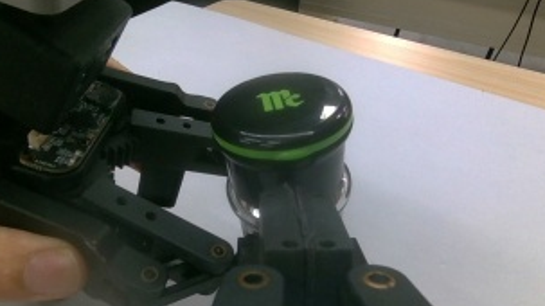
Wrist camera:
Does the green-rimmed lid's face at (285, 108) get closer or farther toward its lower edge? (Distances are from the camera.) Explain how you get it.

Normal (right, down, forward): [-0.08, -0.73, -0.68]
Result: Closer

